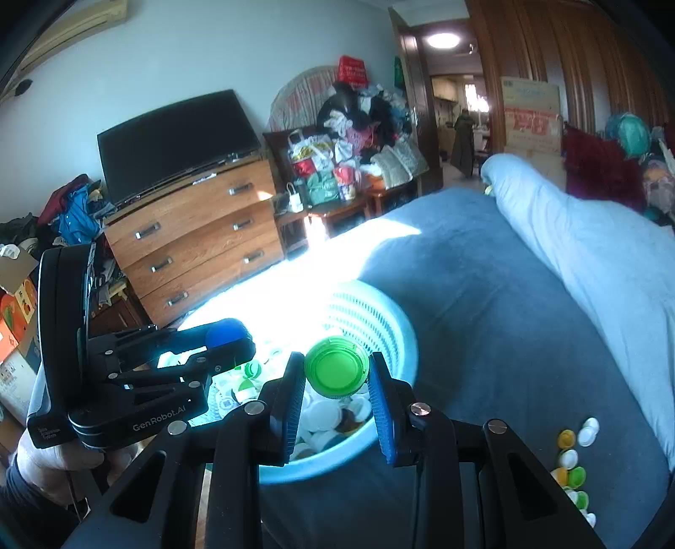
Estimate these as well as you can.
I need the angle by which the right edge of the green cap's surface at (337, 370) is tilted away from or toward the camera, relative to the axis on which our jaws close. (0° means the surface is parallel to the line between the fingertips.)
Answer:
Toward by 10°
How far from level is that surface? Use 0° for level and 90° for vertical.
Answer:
33°
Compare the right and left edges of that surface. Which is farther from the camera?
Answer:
Left
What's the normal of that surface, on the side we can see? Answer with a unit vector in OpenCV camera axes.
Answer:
x=-0.15, y=-0.40, z=-0.90
